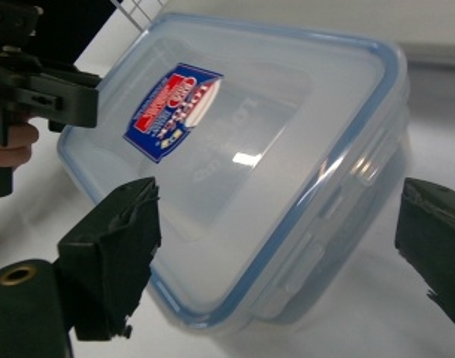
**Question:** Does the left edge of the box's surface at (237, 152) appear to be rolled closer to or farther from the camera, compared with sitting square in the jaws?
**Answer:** Farther

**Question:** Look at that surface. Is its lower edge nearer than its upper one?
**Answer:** Yes

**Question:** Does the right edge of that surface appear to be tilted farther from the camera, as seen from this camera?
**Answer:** No

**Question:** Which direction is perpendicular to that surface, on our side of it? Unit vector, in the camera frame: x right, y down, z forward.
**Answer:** [-0.53, -0.42, -0.73]

